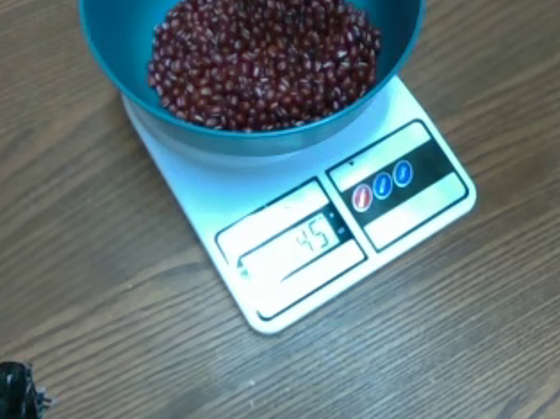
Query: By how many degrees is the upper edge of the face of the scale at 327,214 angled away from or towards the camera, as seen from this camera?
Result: Away by 13°.
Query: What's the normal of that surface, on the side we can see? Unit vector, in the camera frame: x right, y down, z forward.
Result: [0.03, -0.23, -0.97]
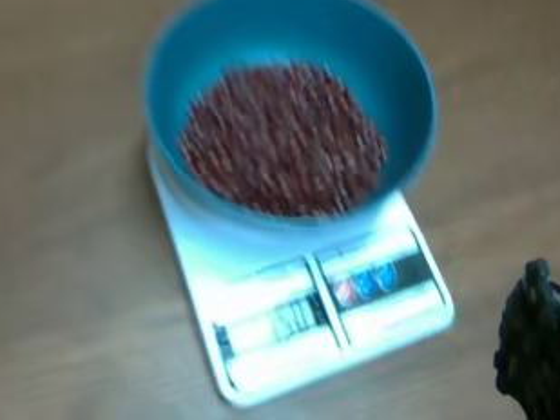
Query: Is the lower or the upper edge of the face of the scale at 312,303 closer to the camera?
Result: Lower.
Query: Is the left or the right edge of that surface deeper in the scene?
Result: Right.
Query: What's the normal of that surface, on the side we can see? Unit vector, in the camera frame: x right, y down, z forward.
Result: [0.17, -0.28, -0.94]
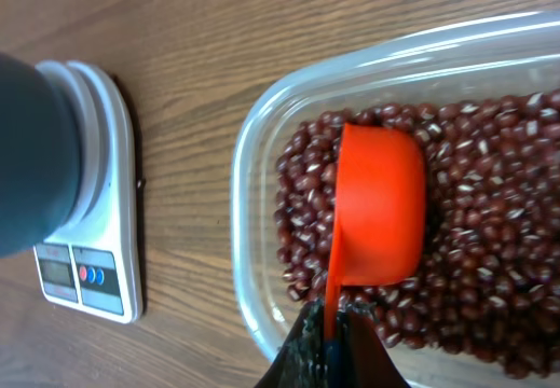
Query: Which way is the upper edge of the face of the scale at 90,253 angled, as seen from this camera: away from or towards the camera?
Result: Towards.
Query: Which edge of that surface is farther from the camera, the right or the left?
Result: Left.
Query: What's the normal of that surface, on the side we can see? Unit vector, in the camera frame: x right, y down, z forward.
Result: [-0.62, 0.14, -0.77]
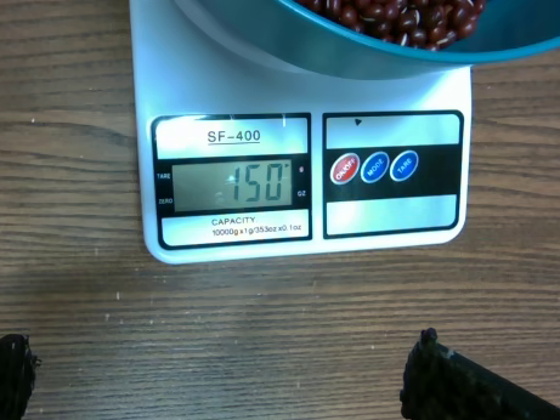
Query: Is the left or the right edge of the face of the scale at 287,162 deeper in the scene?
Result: Right.
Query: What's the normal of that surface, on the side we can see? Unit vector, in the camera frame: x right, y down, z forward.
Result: [0.27, 0.09, -0.96]
